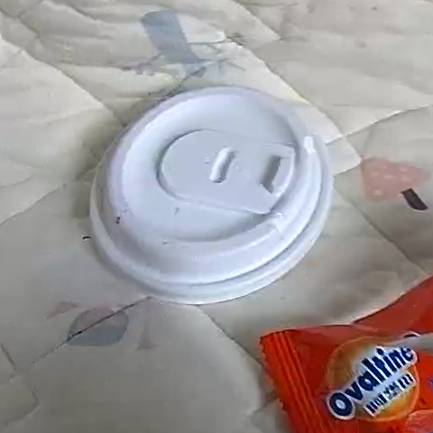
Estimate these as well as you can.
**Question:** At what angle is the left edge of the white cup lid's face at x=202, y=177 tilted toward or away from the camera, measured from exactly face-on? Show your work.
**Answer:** Normal (right, down, forward): [-0.01, -0.46, -0.89]
Result: 2° away from the camera

